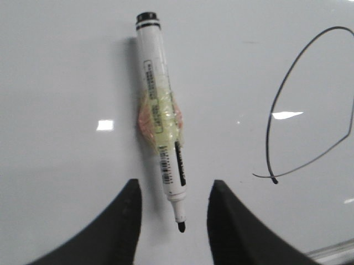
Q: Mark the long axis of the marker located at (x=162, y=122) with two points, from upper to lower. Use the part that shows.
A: (x=142, y=12) and (x=182, y=232)
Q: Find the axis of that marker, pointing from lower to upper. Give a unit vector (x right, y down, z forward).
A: x=-0.18, y=-0.98, z=-0.09
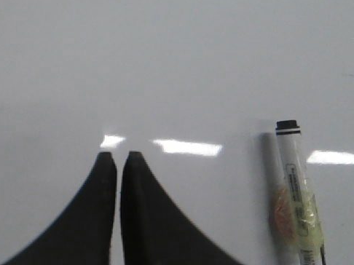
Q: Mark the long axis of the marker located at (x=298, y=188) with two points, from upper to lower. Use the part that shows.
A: (x=284, y=120) and (x=314, y=264)
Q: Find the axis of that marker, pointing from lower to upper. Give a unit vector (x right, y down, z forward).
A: x=-0.12, y=-0.99, z=0.08
